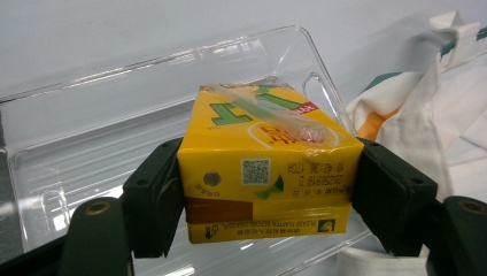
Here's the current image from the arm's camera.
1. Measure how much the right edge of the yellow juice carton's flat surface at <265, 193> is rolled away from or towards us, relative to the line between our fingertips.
3 deg away
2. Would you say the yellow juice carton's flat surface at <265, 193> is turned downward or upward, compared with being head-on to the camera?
Down
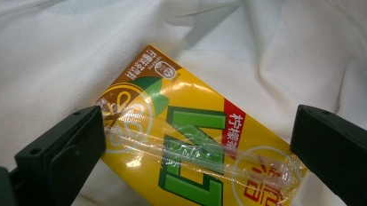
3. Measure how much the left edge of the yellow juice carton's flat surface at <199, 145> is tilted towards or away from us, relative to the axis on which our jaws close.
5 deg towards
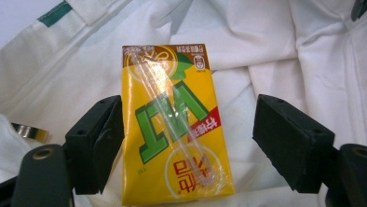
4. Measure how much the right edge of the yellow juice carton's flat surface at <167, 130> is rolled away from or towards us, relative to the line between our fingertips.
5 deg away
